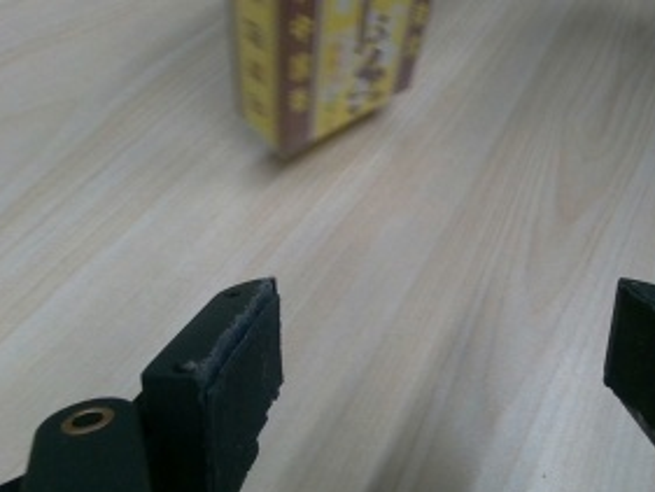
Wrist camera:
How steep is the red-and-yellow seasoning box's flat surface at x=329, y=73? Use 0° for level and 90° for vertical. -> 86 degrees
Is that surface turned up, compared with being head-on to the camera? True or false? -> false
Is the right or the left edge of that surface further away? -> the right edge
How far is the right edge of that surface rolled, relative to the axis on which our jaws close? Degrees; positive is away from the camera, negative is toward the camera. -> 44
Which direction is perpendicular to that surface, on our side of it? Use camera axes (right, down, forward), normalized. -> x=0.64, y=0.62, z=-0.44
